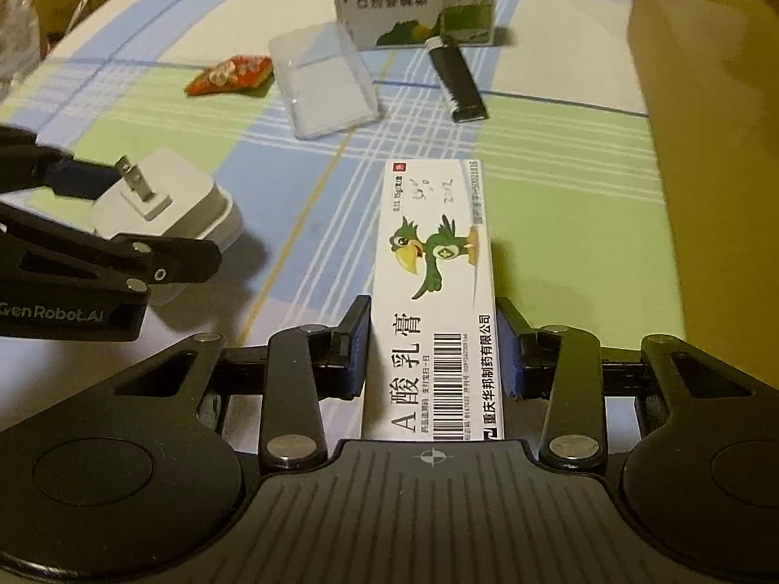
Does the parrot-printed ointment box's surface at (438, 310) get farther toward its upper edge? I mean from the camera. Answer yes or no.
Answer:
Yes.
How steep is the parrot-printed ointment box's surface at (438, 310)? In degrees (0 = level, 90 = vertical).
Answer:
2 deg.
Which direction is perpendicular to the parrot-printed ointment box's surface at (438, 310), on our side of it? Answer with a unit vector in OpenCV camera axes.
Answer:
(-0.07, -0.52, -0.85)
